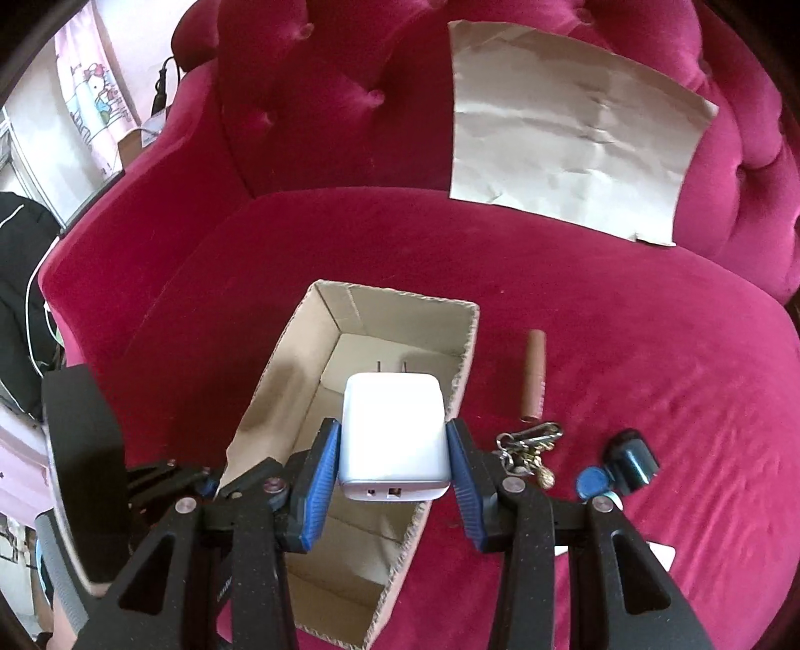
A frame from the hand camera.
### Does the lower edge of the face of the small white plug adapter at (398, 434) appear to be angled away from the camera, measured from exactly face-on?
No

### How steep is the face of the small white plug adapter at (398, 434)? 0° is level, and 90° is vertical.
15°

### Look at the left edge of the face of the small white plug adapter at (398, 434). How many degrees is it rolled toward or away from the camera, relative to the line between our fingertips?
Away from the camera by 1°

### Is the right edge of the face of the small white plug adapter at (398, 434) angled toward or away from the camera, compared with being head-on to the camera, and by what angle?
0°

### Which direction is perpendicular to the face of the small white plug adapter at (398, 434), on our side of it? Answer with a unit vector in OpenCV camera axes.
x=0.00, y=-0.73, z=-0.68

